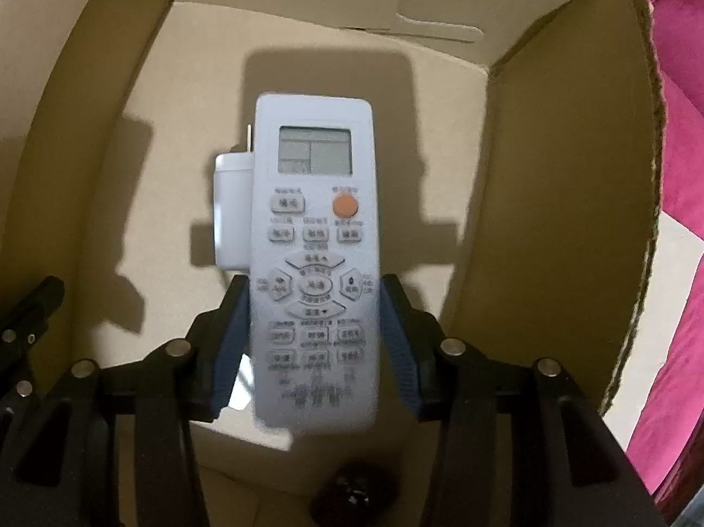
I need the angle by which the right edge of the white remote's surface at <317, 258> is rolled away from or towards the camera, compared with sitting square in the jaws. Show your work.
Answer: Normal (right, down, forward): x=0.21, y=-0.01, z=-0.98
Line between the fingertips: x=0.99, y=-0.01, z=0.11
Result: 6° away from the camera
